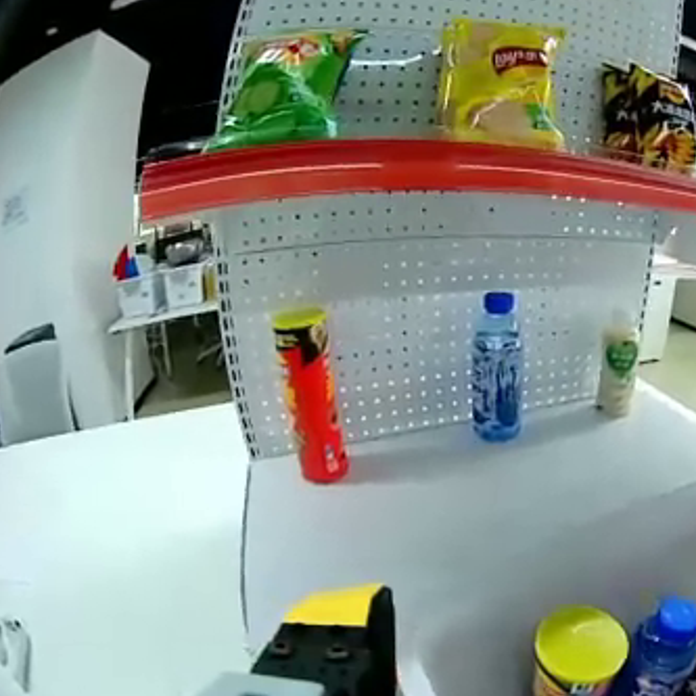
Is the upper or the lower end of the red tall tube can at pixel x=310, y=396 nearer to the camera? Upper
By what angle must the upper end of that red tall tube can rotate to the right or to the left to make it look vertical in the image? Turn it right by 11 degrees
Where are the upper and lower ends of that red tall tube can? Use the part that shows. x=297, y=308 and x=330, y=481
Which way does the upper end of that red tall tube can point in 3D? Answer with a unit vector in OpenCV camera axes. (-0.12, -0.94, -0.32)
